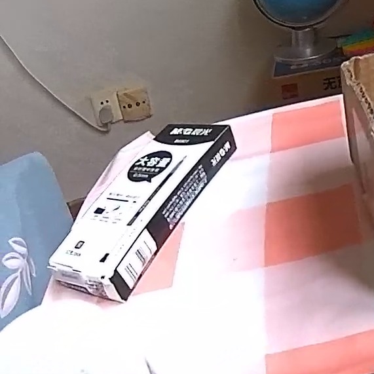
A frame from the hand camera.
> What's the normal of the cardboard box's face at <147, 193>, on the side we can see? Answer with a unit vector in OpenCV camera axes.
(-0.32, -0.80, -0.51)
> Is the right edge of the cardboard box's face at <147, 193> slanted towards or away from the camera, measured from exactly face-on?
towards the camera
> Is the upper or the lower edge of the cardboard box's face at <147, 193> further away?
the upper edge
